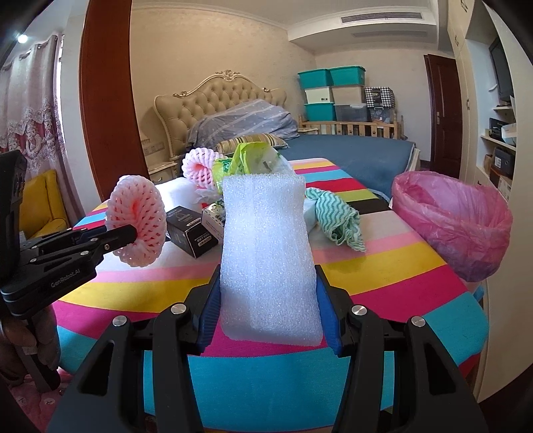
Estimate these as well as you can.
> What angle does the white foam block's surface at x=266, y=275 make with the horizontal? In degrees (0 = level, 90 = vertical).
32°
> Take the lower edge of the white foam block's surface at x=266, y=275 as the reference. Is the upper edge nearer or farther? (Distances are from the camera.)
Farther
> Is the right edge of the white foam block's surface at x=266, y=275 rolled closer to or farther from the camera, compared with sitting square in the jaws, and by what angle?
Closer to the camera by 2°
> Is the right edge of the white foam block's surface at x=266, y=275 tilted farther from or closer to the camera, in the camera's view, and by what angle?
Closer to the camera by 2°
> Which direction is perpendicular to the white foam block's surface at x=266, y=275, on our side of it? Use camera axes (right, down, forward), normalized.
[-0.04, -0.51, -0.86]
